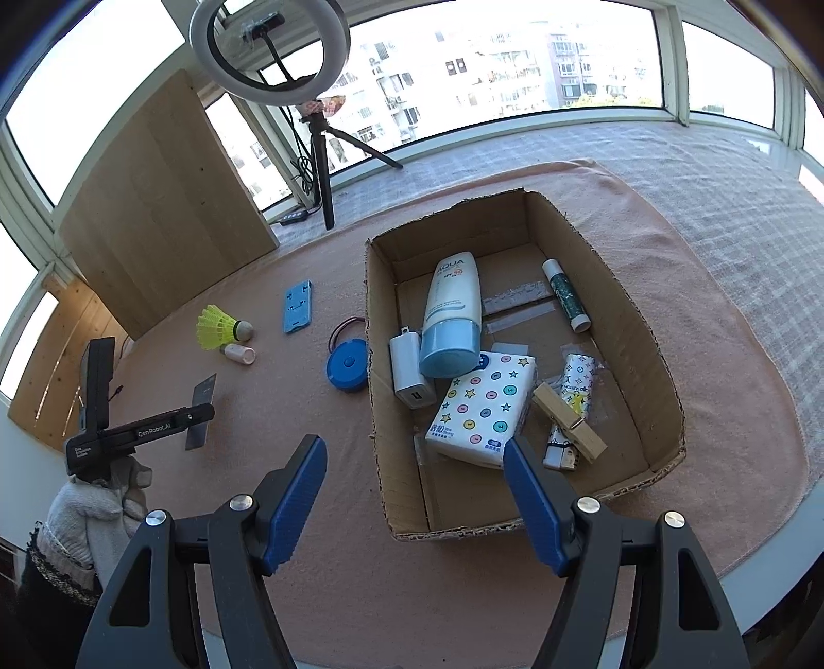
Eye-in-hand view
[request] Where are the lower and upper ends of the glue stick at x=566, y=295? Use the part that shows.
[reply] x=584, y=331 and x=546, y=259
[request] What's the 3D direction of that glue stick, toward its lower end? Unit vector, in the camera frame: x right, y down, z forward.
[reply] [0.14, 0.81, -0.57]
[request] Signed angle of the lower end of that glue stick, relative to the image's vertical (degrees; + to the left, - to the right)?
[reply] -28
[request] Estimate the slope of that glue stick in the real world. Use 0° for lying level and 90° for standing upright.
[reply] 5°
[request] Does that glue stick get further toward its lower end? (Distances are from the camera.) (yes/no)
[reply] no
